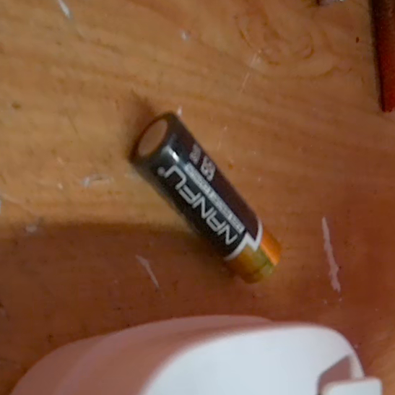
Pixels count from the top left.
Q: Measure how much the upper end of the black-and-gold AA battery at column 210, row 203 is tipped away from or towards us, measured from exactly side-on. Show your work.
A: Ends: upper column 144, row 130; lower column 271, row 272
Axis, lower to upper (right, down, forward): x=-0.63, y=-0.61, z=-0.48
Result: 31 degrees towards us
